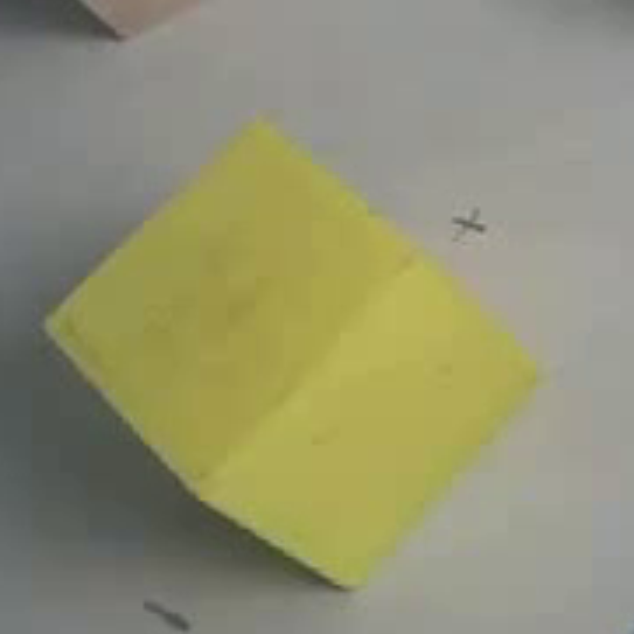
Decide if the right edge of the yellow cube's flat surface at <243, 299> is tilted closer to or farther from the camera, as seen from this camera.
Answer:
Closer to the camera
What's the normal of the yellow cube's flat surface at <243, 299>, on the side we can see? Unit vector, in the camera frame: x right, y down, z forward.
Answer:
[-0.51, -0.41, -0.76]
